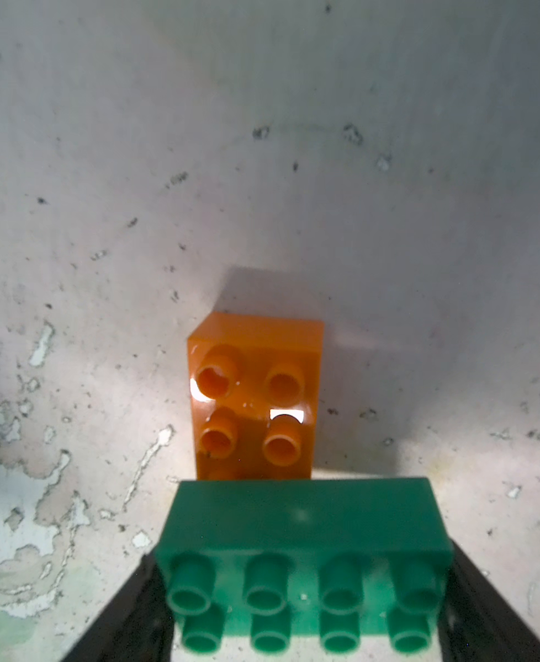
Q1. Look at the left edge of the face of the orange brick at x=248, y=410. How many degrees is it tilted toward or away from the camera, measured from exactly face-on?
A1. 8 deg away from the camera

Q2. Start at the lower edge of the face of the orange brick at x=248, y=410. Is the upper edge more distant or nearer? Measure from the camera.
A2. nearer

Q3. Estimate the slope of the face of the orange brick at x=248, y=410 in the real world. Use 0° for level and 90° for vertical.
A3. 7 deg

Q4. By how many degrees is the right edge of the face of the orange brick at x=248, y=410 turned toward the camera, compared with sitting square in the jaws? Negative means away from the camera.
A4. 0

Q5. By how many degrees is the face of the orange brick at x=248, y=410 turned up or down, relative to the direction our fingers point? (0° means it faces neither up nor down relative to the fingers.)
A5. 8 deg up

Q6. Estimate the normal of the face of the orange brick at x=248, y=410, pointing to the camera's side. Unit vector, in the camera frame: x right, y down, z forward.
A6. x=-0.07, y=0.30, z=-0.95

